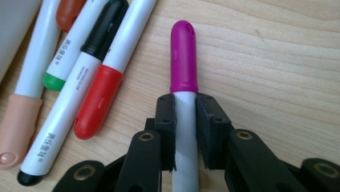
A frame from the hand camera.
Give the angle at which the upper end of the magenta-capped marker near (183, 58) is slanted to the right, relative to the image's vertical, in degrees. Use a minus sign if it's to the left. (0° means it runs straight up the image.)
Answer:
-1
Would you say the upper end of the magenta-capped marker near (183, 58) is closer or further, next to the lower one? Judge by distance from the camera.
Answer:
further
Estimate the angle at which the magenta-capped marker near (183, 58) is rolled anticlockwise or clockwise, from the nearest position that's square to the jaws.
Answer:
0 degrees
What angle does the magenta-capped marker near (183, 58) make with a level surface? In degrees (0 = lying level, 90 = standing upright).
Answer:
1 degree
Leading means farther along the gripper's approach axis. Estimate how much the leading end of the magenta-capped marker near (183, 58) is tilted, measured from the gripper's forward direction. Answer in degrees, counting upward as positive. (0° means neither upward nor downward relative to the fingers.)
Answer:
64
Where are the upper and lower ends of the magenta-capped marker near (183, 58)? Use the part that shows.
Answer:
(182, 20) and (184, 92)
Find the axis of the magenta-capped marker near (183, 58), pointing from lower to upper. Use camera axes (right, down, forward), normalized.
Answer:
(0.00, -0.99, 0.15)
